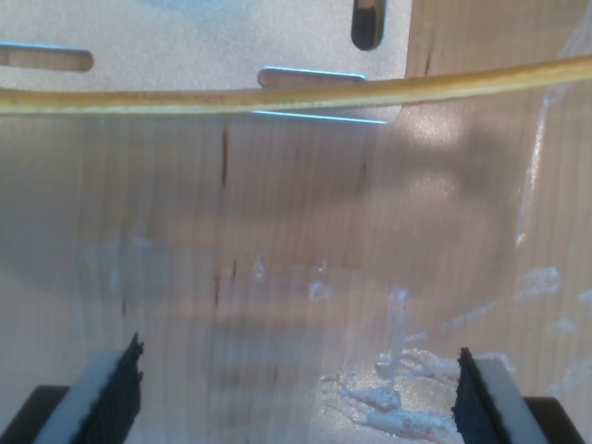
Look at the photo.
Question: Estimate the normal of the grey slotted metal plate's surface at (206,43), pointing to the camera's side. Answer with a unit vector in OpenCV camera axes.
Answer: x=0.02, y=0.15, z=-0.99

